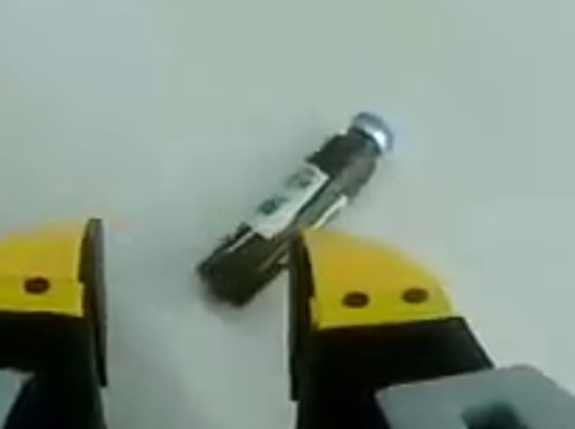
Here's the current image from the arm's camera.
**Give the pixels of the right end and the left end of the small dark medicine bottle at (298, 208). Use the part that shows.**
(383, 121) and (209, 290)

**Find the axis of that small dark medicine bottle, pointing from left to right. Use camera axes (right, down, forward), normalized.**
(0.69, -0.69, 0.23)

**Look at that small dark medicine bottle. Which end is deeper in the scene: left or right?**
right

